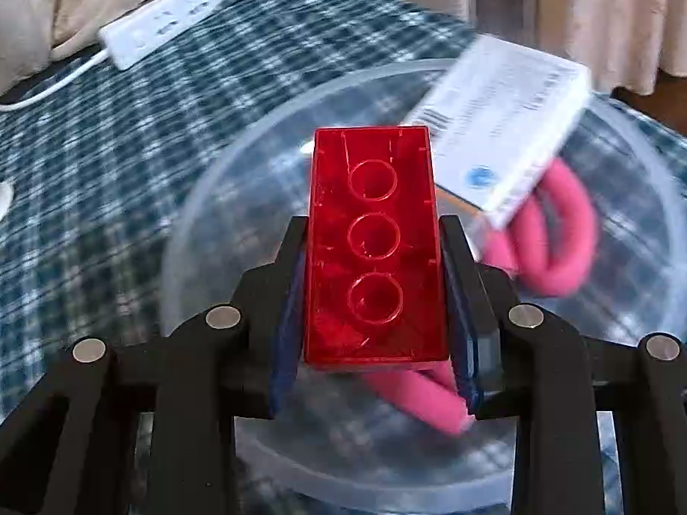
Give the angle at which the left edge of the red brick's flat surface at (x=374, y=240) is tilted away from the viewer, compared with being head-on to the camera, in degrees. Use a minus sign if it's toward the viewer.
2
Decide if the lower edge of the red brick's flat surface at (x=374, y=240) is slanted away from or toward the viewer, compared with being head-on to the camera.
toward
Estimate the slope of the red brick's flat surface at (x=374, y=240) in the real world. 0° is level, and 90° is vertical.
18 deg
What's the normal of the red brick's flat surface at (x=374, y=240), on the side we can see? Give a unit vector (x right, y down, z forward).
[-0.09, -0.30, -0.95]
